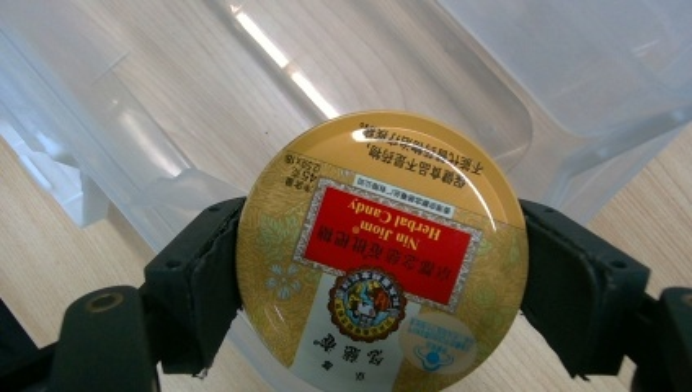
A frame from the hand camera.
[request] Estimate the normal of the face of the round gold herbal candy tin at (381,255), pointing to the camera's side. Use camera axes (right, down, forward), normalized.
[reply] [-0.03, 0.05, -1.00]
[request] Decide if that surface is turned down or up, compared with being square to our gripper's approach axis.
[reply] up
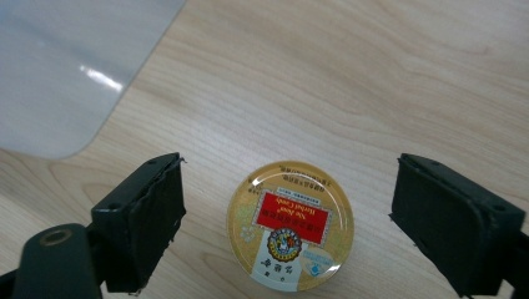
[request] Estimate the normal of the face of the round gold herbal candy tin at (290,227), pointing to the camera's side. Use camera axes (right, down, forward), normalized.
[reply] [-0.01, -0.23, -0.97]
